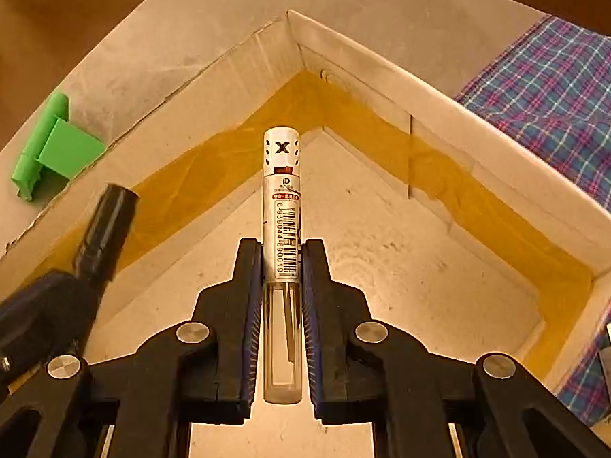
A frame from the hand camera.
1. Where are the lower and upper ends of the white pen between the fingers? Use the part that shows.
x=284, y=405 and x=280, y=126
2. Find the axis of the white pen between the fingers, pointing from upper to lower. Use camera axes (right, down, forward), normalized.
x=0.03, y=0.97, z=-0.23
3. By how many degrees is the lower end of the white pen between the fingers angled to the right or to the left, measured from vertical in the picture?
Right by 1 degree.
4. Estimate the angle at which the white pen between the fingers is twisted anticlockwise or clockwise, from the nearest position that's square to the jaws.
Anticlockwise by 1 degree.
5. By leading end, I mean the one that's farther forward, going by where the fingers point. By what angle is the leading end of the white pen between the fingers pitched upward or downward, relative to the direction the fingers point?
Up by 50 degrees.
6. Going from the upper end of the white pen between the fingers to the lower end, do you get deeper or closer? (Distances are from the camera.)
Closer.
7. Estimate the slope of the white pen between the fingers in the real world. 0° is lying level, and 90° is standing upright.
9 degrees.
